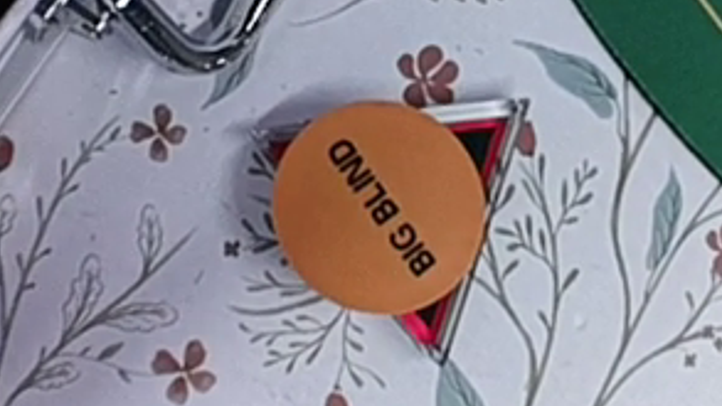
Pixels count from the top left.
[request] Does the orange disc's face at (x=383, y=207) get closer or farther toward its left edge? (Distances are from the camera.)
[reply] closer
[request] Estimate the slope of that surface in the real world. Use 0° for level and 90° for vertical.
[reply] 1°
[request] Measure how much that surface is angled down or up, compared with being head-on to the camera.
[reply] 8° up
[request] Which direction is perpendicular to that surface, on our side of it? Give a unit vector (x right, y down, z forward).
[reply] (0.15, -0.14, -0.98)
